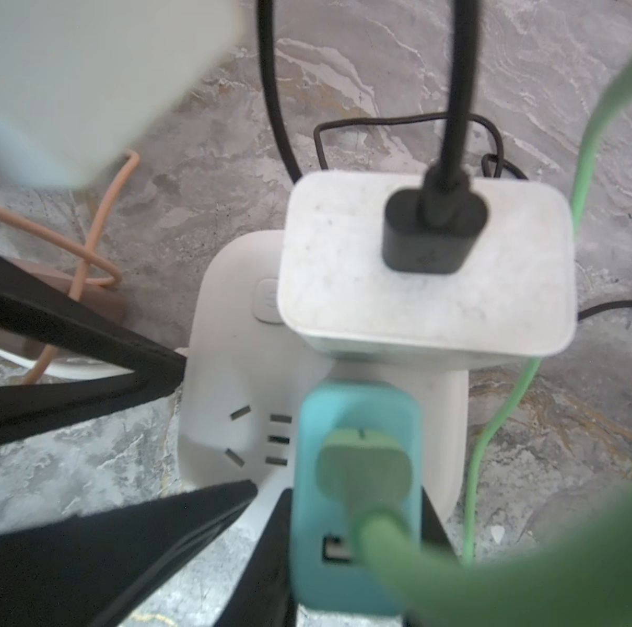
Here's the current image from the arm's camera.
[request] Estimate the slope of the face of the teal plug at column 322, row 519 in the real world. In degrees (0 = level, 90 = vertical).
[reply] 1°.
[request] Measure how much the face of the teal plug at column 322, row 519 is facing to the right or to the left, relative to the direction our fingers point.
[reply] Left by 5°.
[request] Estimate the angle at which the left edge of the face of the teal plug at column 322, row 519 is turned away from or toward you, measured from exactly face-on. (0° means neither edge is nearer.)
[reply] Away by 6°.
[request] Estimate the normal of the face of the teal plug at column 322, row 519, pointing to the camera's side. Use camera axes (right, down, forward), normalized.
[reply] x=-0.13, y=-0.14, z=-0.98
